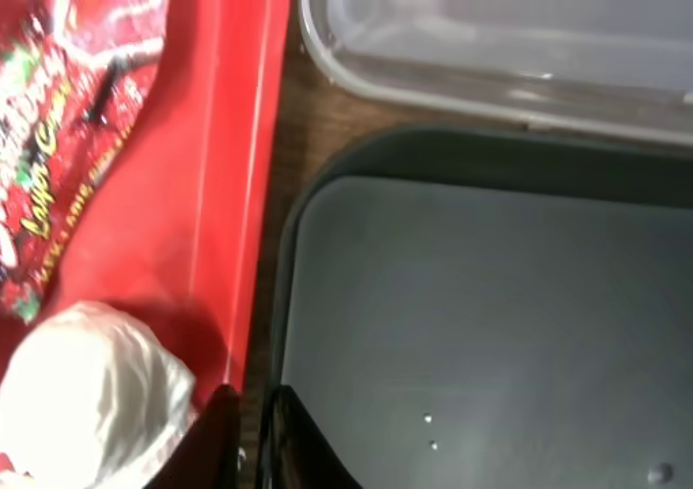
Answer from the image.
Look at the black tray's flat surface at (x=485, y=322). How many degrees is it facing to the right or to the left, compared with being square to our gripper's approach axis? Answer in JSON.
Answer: {"direction": "right", "degrees": 5}
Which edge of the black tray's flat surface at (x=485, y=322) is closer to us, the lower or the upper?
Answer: upper
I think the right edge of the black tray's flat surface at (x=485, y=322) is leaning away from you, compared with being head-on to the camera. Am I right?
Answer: yes
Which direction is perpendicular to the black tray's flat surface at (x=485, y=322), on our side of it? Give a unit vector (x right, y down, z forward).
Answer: (0.27, 0.15, -0.95)
